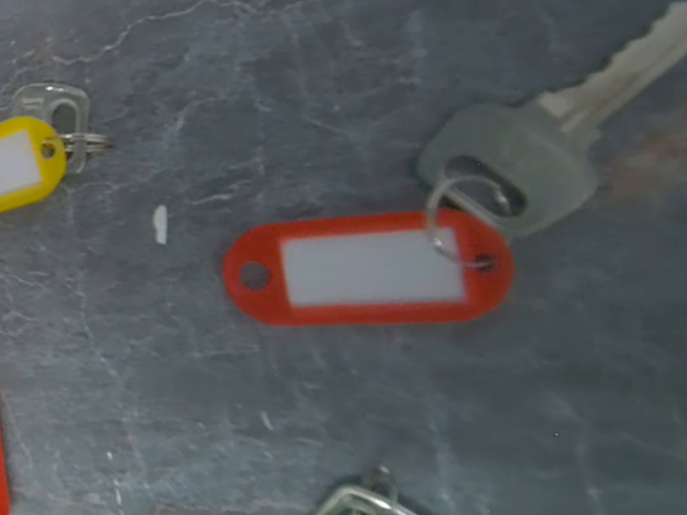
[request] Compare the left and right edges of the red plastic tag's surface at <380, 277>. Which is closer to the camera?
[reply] Left
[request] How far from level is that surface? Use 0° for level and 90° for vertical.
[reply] 3 degrees
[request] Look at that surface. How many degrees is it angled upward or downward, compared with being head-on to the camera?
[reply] 2 degrees down
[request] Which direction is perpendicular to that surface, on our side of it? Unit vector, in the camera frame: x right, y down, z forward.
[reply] (0.21, 0.02, -0.98)
